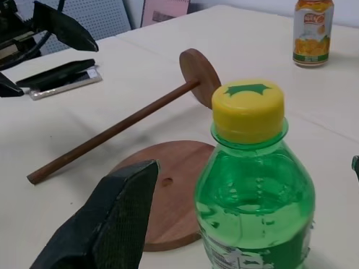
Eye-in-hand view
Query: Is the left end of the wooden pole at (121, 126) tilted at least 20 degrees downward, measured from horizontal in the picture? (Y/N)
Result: Y
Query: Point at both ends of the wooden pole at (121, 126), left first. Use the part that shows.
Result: (29, 181) and (198, 80)
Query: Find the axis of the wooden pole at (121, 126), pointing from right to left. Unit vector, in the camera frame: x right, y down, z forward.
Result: x=-0.81, y=0.54, z=-0.21
